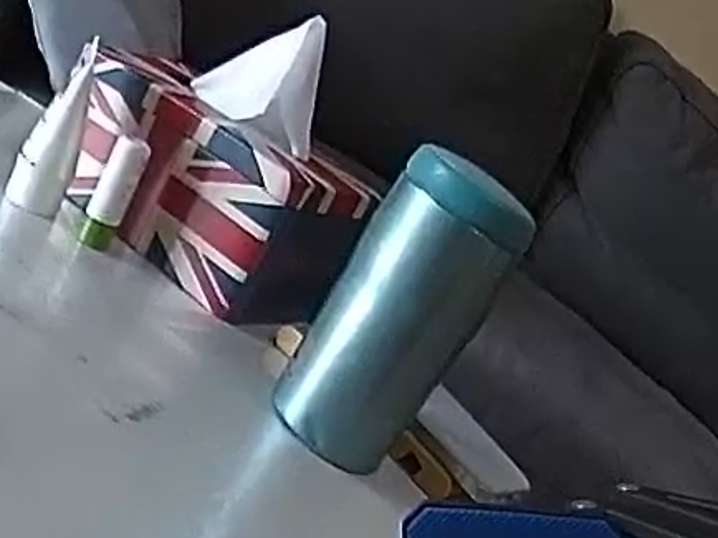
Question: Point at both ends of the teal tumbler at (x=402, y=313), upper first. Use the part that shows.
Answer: (x=483, y=170) and (x=314, y=455)

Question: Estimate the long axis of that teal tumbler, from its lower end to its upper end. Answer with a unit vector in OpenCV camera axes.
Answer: (0.50, -0.83, -0.25)

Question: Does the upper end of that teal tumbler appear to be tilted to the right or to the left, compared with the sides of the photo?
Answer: right

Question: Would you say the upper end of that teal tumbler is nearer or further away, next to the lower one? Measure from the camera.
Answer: nearer

